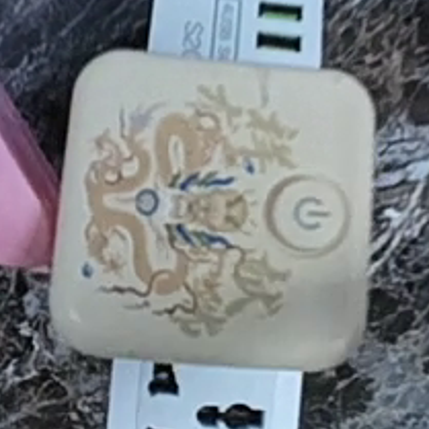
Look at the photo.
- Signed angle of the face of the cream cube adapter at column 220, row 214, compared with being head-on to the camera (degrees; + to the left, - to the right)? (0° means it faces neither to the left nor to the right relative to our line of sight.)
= -5
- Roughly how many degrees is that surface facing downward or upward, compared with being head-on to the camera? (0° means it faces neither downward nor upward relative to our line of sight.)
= upward by 4 deg
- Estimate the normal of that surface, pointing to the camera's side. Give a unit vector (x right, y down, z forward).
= [0.07, -0.07, -1.00]
